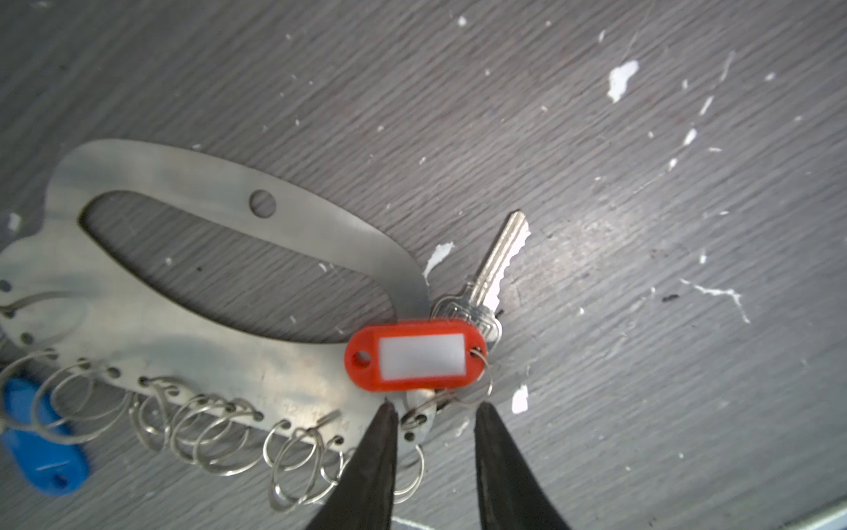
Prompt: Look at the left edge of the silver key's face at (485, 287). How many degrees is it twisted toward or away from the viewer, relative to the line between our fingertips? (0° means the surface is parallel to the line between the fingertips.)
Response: 0°

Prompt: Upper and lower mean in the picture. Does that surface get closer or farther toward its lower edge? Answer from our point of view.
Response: farther

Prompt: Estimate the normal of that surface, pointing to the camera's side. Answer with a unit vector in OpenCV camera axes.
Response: [-0.02, 0.27, -0.96]

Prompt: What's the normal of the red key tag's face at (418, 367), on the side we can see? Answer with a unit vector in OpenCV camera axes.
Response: [-0.01, 0.11, -0.99]

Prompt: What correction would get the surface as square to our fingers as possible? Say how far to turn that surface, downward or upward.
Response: turn it 22° down

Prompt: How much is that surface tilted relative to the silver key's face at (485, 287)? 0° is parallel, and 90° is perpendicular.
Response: 9°

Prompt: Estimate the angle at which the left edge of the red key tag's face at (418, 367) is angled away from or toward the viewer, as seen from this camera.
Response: 1° away

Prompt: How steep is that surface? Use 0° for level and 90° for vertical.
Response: 9°

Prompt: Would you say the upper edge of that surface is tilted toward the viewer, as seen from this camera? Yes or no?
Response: yes

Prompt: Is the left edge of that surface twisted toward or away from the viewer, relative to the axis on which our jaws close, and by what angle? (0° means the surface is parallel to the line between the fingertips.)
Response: 1° toward

